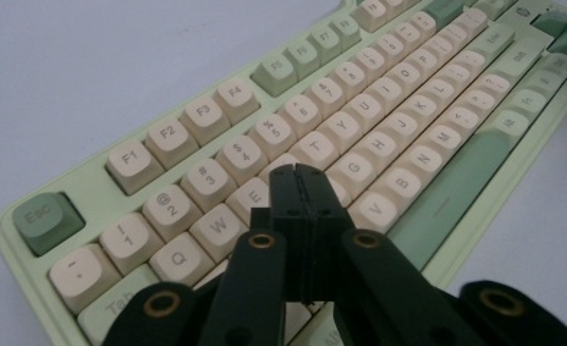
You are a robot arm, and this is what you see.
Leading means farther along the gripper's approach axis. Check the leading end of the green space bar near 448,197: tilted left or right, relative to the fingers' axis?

Right.

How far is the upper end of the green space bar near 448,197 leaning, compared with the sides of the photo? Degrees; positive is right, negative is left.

38

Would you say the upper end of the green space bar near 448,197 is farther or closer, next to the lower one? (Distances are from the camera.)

Farther.

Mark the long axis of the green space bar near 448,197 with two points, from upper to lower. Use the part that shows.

499,132 and 402,256

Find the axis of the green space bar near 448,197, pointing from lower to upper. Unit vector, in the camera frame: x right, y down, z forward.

(0.69, -0.57, 0.44)

